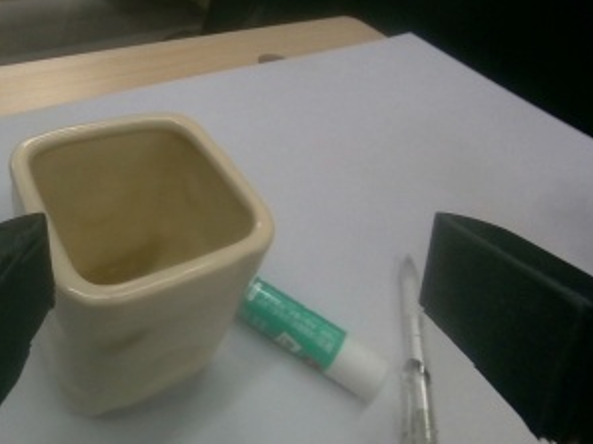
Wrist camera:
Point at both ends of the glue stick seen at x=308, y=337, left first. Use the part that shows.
x=244, y=295 and x=381, y=385
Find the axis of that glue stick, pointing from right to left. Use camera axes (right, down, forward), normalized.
[-0.86, -0.52, 0.04]
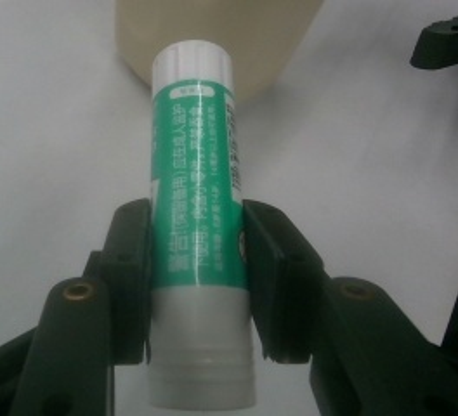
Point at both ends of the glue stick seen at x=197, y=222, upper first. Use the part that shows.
x=194, y=40 and x=199, y=410
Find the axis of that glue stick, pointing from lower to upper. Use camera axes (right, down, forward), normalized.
[-0.04, -0.94, 0.33]
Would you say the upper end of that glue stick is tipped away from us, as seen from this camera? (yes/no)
Yes.
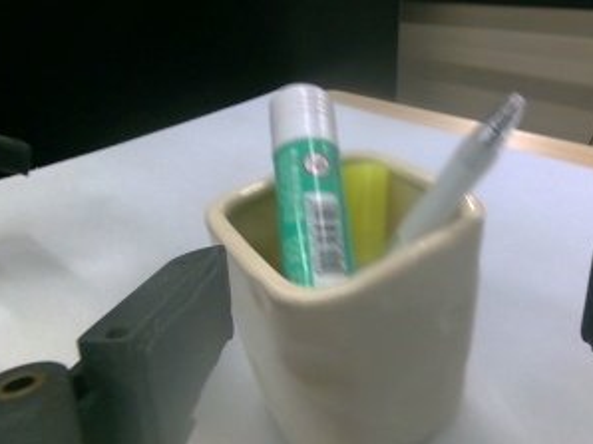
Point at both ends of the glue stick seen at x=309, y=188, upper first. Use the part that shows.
x=300, y=84 and x=318, y=286
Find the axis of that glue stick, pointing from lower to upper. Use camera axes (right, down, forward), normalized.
[-0.06, -0.92, 0.40]
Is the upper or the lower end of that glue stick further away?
Upper.
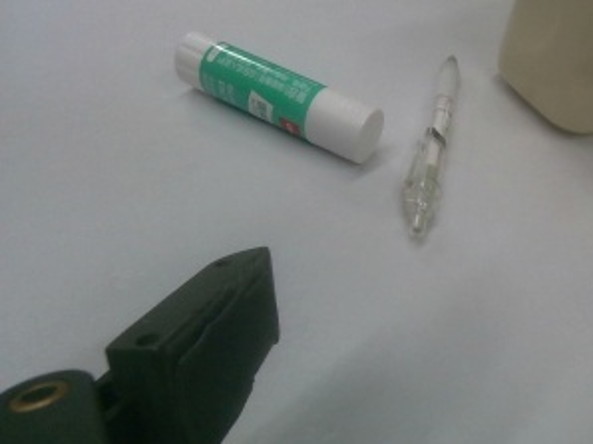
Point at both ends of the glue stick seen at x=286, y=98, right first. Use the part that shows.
x=378, y=140 and x=177, y=49
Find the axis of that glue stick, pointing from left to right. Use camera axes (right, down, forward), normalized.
[0.81, 0.42, -0.40]
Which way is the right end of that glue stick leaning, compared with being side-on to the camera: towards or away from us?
Towards.
